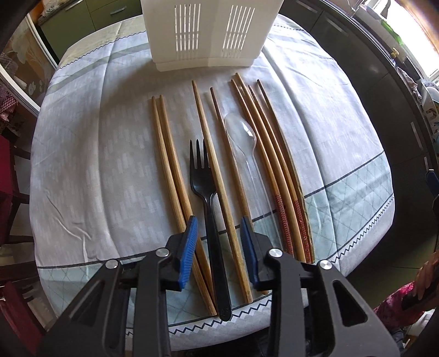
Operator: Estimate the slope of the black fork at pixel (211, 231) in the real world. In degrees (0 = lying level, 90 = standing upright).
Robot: 5°
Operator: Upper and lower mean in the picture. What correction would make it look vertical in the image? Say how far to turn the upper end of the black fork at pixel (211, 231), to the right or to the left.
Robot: turn it right by 10°
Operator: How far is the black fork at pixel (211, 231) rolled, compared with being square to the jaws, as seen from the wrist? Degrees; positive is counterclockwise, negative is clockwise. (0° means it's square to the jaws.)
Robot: 12
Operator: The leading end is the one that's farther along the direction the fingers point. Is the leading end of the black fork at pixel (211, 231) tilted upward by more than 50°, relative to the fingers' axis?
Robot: yes
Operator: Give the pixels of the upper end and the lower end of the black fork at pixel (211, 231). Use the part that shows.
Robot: (196, 139) and (228, 320)
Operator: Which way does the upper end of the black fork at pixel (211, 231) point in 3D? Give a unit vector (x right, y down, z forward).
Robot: (-0.18, -0.95, 0.27)
